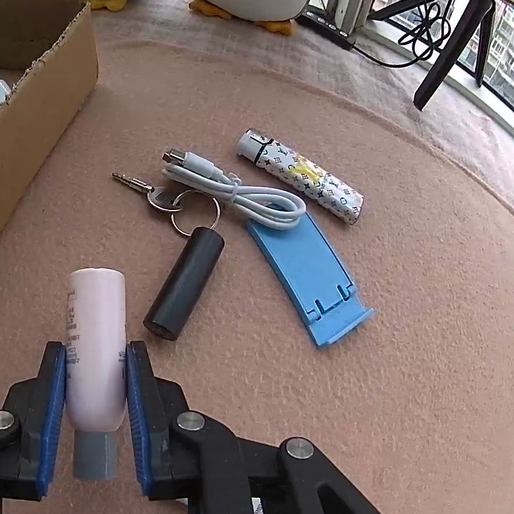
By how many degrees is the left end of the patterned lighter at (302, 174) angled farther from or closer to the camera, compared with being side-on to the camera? 0 degrees
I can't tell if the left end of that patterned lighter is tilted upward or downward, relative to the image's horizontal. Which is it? upward
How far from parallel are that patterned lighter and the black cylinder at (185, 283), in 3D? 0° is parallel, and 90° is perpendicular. 80 degrees
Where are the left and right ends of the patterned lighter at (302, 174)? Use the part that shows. (241, 137) and (360, 214)
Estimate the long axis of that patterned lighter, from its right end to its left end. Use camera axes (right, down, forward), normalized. [-0.83, -0.56, -0.01]
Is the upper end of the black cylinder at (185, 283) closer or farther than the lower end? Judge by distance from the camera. farther
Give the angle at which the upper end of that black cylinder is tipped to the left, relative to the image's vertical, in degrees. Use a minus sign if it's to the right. -27
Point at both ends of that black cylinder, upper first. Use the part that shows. (211, 229) and (157, 336)
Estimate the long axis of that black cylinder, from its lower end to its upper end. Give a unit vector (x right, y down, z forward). [0.32, -0.81, 0.50]
